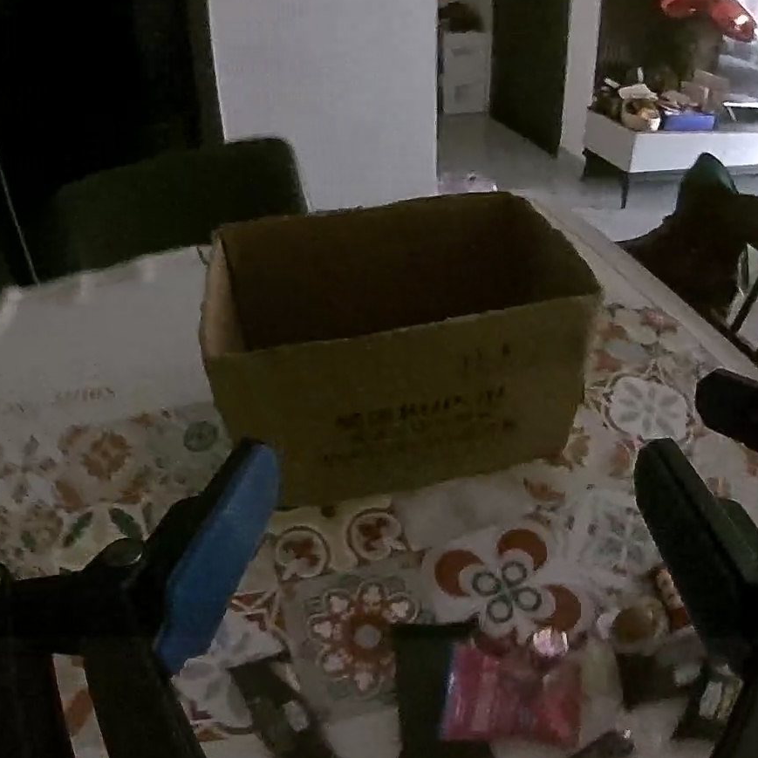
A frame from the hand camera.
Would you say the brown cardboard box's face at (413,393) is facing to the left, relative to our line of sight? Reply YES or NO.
NO
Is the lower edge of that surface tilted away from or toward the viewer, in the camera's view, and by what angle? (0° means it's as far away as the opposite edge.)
away from the viewer by 47 degrees
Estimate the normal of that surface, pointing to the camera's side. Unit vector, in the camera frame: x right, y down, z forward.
x=0.16, y=0.69, z=-0.70
